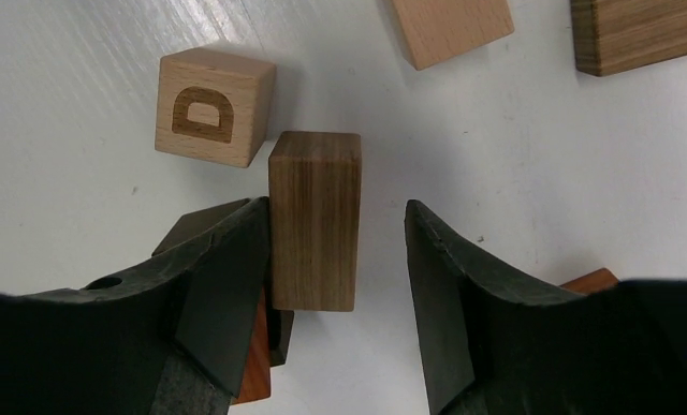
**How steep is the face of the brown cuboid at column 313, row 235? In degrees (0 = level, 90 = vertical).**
2 degrees

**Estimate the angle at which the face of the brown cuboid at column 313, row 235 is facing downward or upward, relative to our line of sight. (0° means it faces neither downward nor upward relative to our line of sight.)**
33 degrees down

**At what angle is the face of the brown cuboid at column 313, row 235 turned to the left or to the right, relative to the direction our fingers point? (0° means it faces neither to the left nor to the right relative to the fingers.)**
0 degrees

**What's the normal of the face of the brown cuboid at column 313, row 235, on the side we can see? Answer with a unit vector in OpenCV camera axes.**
x=-0.03, y=0.48, z=-0.88

